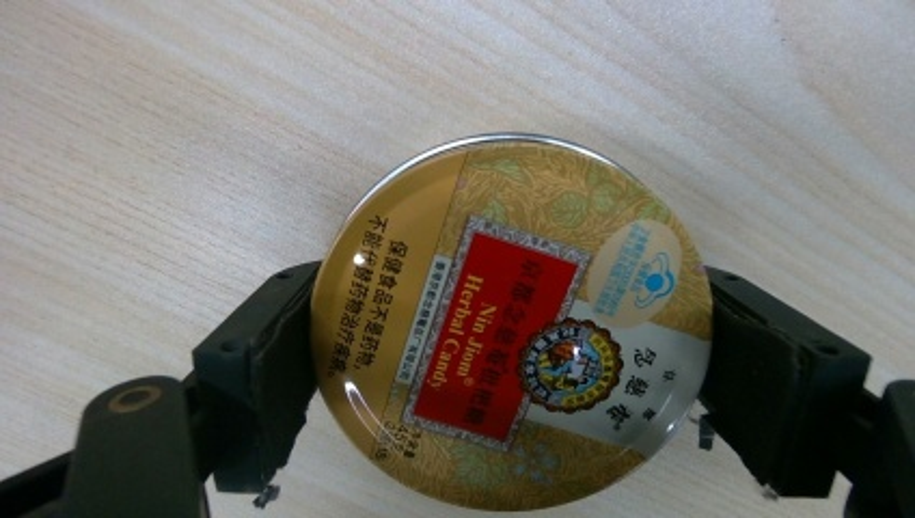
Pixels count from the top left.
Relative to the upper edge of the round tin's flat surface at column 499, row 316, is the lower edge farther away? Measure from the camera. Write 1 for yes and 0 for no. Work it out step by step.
Normal (right, down, forward): [-0.02, 0.25, -0.97]
Result: 1
